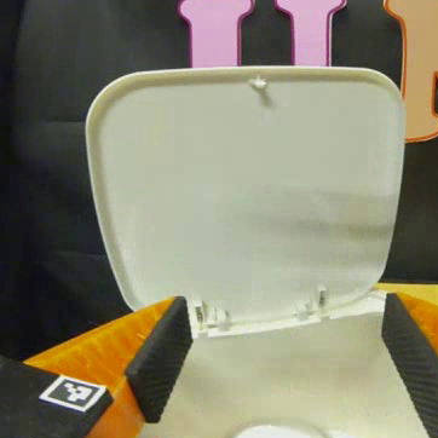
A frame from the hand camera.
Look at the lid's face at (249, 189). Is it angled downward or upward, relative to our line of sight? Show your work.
Normal (right, down, forward): [0.06, 0.50, -0.86]
Result: Down
